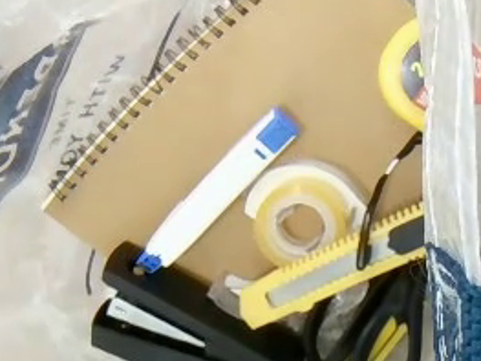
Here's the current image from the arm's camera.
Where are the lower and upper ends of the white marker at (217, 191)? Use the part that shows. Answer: (146, 270) and (292, 115)
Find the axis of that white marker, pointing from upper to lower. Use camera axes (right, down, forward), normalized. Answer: [-0.67, 0.70, 0.23]
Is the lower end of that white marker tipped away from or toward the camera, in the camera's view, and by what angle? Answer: Away from the camera by 16 degrees.
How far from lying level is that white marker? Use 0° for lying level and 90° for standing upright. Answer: 4 degrees.
